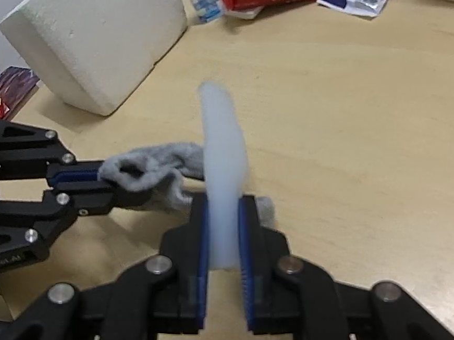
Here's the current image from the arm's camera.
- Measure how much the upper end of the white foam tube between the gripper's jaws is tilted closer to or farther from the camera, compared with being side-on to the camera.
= 37 degrees farther
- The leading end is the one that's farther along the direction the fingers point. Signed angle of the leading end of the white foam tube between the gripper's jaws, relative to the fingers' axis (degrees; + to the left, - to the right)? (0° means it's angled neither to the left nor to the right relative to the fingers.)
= 2
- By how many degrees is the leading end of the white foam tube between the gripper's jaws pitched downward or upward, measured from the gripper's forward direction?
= 32 degrees up
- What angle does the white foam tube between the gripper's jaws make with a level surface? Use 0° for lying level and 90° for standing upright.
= 3 degrees
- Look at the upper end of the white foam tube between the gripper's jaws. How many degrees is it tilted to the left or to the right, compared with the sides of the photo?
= 2 degrees left
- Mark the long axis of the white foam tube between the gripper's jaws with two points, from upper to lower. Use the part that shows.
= column 220, row 80 and column 227, row 268
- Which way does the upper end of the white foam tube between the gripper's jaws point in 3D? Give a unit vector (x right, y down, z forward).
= (-0.04, -0.82, 0.57)
